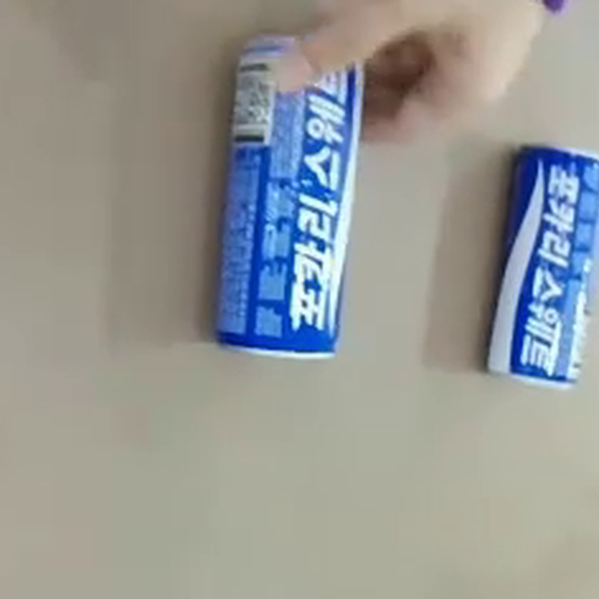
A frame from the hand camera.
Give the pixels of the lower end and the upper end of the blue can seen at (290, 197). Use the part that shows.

(274, 354) and (306, 40)

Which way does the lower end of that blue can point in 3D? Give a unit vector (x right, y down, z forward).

(-0.11, 0.99, 0.01)

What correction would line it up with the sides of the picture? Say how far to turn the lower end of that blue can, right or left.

Turn it 6° right

